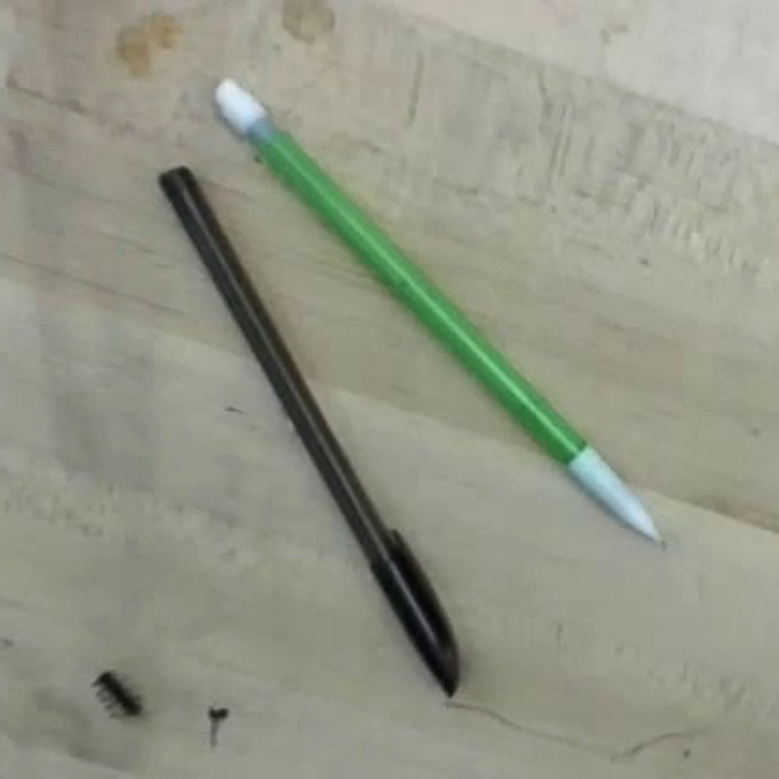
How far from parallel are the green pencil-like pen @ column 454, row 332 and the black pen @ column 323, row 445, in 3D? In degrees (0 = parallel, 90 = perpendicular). 19 degrees
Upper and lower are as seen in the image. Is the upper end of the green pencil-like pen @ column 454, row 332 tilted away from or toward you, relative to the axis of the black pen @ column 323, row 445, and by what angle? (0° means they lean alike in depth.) Away by 7 degrees
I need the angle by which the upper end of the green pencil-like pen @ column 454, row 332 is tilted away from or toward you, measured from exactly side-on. Away by 4 degrees
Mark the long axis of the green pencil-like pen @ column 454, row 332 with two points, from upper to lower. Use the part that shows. column 216, row 88 and column 660, row 542
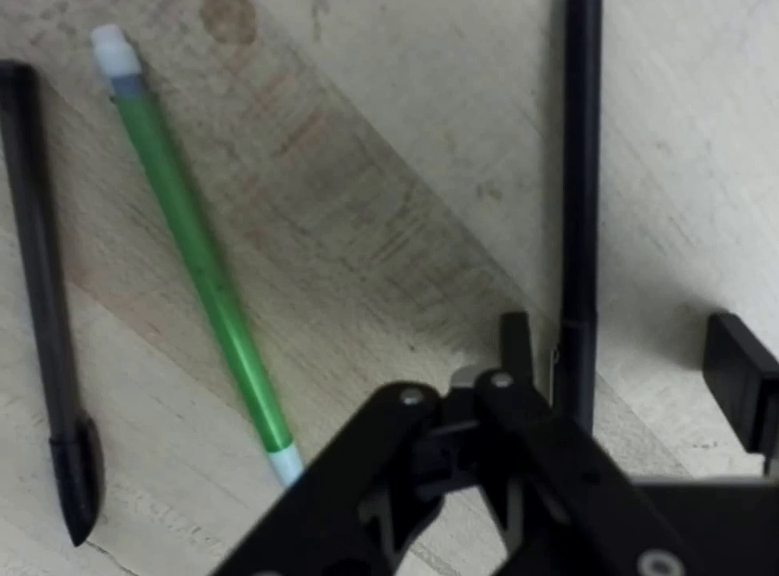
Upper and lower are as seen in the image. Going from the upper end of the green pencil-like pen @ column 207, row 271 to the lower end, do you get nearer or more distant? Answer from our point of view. More distant
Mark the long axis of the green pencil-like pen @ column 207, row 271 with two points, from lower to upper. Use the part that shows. column 295, row 482 and column 104, row 25
